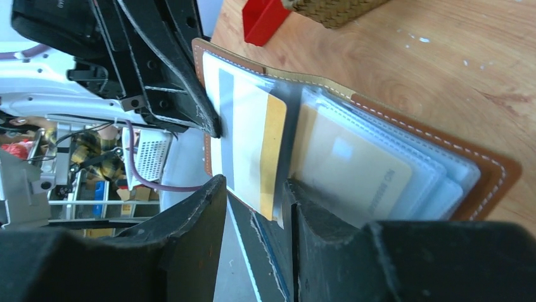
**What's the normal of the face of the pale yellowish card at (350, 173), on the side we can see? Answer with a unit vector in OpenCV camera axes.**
(-0.74, 0.28, -0.61)

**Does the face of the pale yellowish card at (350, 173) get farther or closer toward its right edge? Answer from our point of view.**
closer

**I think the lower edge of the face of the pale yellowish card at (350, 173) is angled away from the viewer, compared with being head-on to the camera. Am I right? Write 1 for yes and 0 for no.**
1

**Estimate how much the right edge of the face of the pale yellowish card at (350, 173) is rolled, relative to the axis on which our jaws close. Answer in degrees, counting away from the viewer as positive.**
-48

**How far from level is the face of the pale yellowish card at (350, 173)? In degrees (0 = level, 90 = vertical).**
23°

